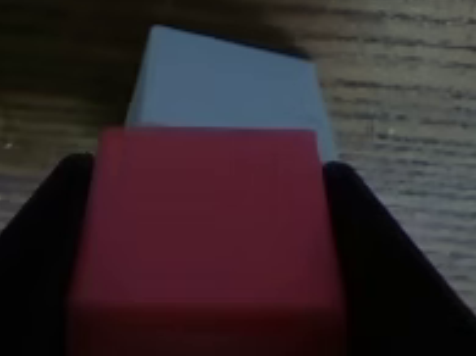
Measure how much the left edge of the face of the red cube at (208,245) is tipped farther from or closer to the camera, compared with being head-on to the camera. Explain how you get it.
Normal (right, down, forward): x=0.05, y=-0.79, z=-0.62
Result: 3° closer
